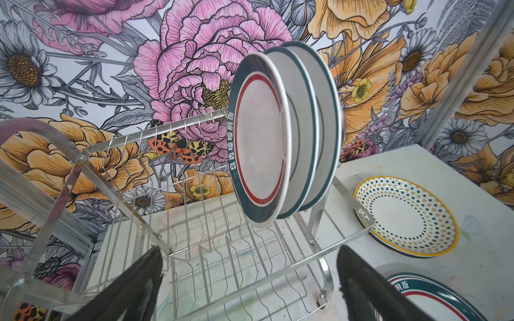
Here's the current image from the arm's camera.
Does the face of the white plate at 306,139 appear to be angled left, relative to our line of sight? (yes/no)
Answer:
yes
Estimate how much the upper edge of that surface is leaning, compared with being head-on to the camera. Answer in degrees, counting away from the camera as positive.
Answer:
-1
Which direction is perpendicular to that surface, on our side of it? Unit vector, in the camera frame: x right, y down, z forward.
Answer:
[-0.85, 0.07, -0.53]
